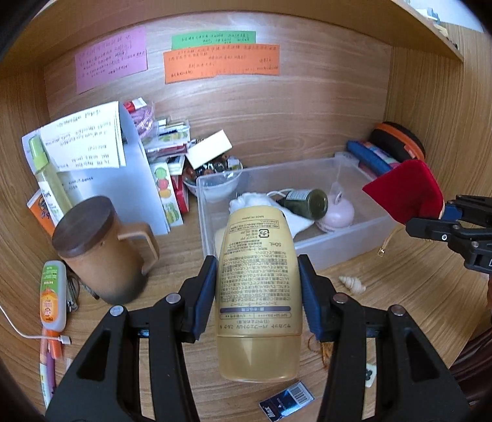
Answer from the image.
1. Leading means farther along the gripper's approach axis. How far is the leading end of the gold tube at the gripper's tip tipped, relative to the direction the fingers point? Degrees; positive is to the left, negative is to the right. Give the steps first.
Ends: upper [258, 205]; lower [255, 382]
Axis, lower to upper (right, down, forward): x=0.05, y=-0.79, z=0.61
Fingers: x=0.04, y=-0.27, z=0.96
Result: -1
